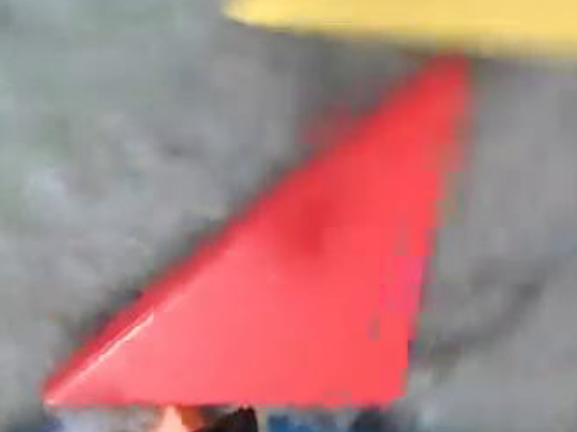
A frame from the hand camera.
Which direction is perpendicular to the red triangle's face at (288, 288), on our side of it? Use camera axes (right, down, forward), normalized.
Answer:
(0.02, 0.54, -0.84)
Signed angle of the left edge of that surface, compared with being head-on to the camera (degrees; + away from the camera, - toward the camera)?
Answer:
-2
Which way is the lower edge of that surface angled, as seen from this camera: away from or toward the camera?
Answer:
away
